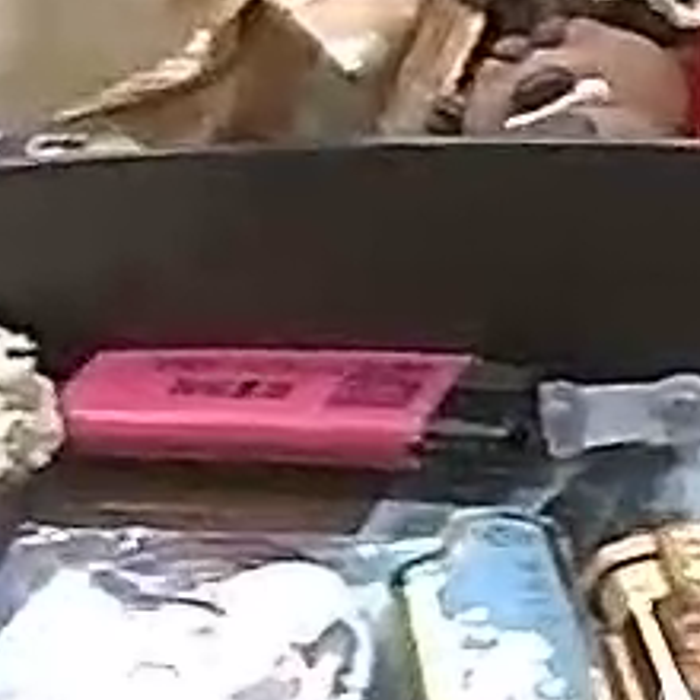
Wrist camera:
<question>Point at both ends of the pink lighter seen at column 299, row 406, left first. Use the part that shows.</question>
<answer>column 61, row 402 and column 538, row 418</answer>
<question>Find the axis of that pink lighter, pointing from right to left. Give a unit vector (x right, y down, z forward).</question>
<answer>x=-0.89, y=-0.04, z=0.46</answer>
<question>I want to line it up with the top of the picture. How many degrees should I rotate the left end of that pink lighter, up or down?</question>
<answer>Turn it 2° down</answer>
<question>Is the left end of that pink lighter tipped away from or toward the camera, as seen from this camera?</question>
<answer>Away from the camera</answer>
